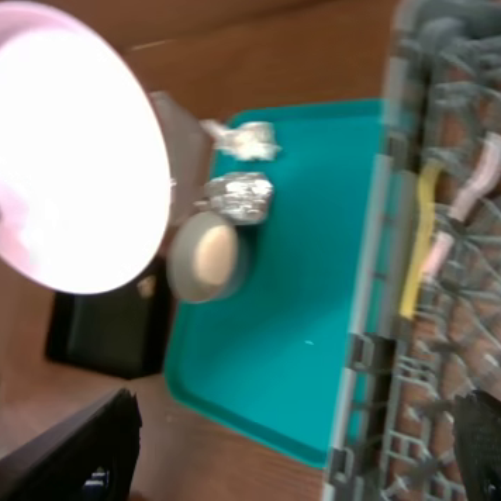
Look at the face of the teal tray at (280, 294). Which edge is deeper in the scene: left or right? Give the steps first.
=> Normal (right, down, forward): x=-0.64, y=-0.21, z=-0.74
Result: The left edge.
